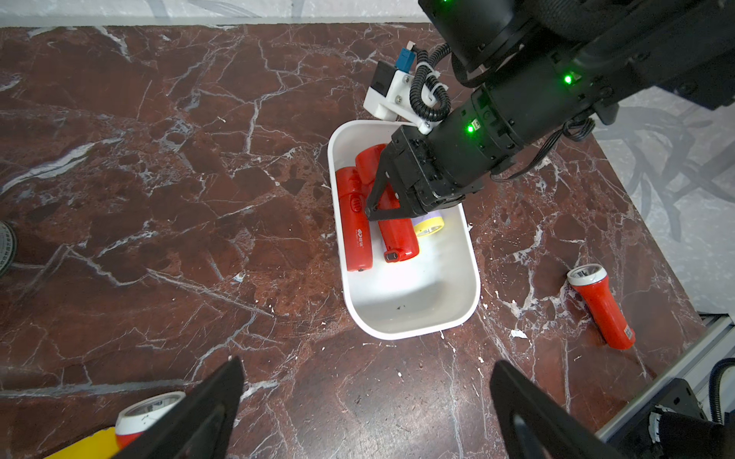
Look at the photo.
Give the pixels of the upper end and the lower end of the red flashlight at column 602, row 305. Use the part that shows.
column 581, row 265 and column 626, row 349
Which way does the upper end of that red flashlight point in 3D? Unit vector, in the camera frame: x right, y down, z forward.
[-0.49, -0.87, 0.01]
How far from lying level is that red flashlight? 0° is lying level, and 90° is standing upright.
7°
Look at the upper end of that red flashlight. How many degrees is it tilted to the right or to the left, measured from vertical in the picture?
to the left by 28°
